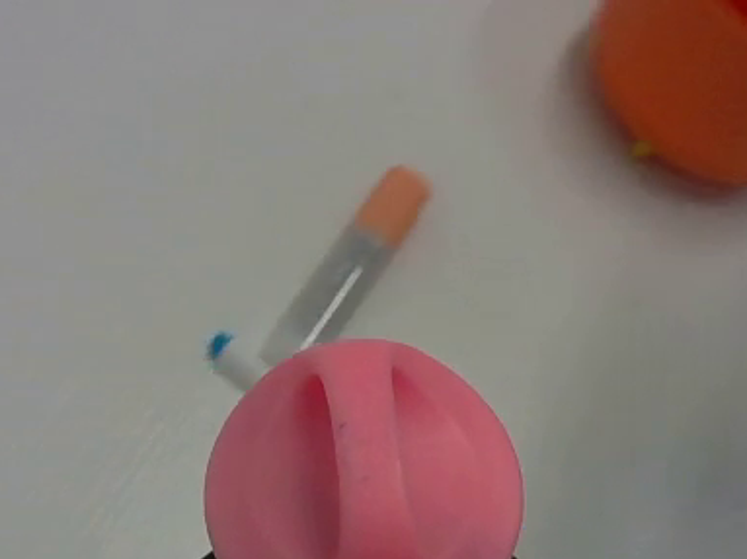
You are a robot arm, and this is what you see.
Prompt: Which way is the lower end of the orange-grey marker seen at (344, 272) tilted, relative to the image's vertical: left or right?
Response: Left

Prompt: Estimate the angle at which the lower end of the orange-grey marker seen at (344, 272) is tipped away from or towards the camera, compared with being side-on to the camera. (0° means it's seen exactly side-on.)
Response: Towards by 31°

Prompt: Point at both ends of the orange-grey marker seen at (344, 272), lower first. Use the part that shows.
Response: (272, 368) and (418, 173)

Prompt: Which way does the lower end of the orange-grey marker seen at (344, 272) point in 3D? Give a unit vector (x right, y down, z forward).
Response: x=-0.51, y=0.68, z=-0.52

